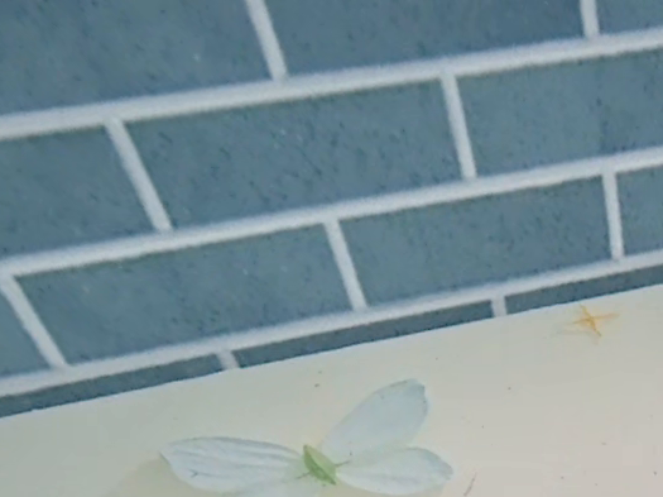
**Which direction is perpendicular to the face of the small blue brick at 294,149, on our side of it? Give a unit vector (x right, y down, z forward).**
[0.06, 0.35, -0.94]

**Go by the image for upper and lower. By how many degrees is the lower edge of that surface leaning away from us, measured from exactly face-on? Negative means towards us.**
17

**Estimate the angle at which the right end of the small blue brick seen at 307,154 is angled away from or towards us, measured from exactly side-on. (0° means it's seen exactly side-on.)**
2° towards us

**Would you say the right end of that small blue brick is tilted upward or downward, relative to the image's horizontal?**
Upward

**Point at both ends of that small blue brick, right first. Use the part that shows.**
451,129 and 150,180

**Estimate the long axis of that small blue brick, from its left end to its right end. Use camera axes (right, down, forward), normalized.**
[0.96, -0.28, -0.04]

